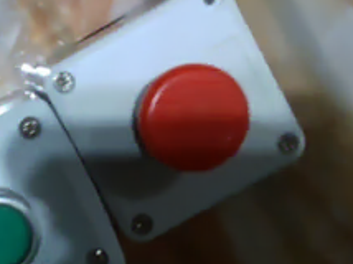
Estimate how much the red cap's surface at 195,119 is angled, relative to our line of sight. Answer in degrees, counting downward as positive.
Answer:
5
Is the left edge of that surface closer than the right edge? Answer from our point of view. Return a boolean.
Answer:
True
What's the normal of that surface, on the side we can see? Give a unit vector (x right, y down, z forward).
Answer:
[0.25, 0.11, -0.96]
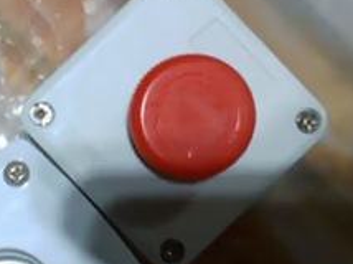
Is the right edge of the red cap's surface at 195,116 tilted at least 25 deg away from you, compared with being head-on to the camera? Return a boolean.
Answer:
False
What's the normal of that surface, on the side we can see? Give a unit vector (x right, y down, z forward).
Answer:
[0.21, 0.01, -0.98]
